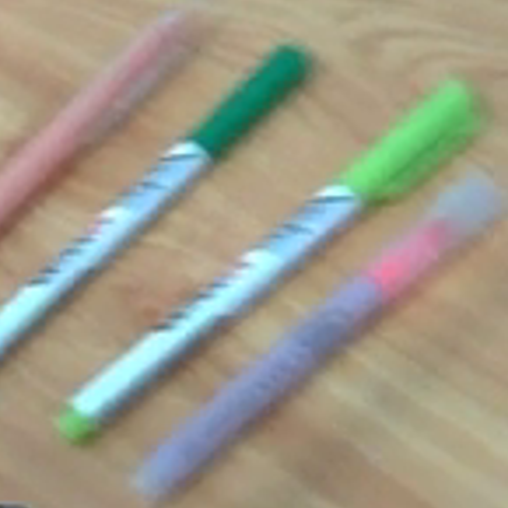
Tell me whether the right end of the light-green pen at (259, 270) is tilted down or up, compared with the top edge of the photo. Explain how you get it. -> Ends: right (477, 95); left (61, 429)
Result: up
